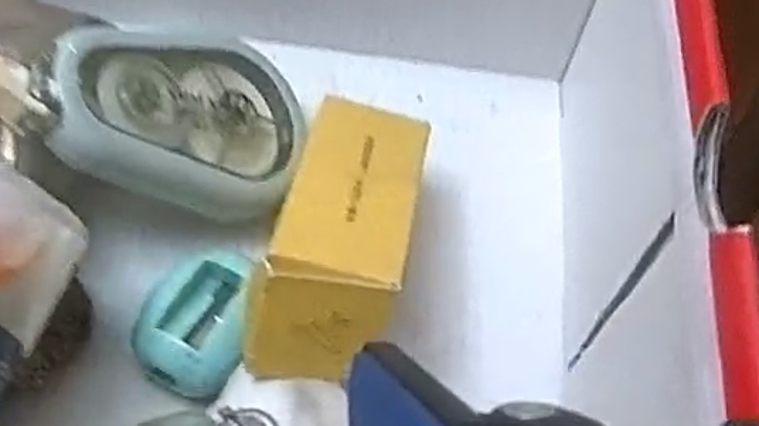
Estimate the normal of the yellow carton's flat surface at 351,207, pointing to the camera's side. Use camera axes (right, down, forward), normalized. (0.30, -0.72, -0.63)
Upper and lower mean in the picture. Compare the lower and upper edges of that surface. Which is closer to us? lower
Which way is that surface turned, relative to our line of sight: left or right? right
